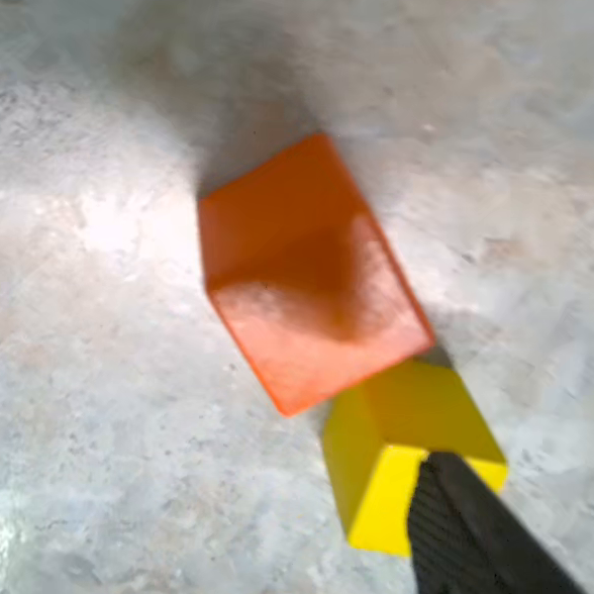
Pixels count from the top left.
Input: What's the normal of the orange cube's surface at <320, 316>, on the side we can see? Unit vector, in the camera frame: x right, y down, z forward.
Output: x=0.17, y=0.56, z=-0.81
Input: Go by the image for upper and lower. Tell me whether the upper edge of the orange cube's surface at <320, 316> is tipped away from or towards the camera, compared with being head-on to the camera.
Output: Towards the camera
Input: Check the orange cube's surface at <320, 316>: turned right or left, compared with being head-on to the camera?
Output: Right
